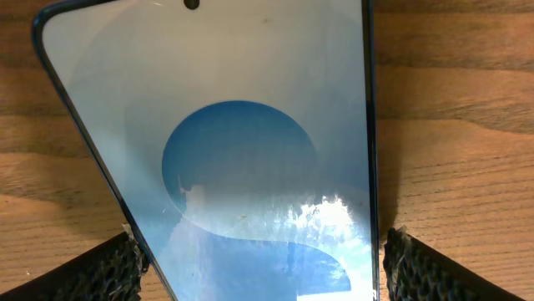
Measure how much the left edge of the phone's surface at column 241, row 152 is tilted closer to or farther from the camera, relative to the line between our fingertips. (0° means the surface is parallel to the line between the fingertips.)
2 degrees closer to the camera
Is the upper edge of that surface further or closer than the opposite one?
Closer
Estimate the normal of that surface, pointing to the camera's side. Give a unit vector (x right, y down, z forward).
x=0.02, y=0.41, z=-0.91
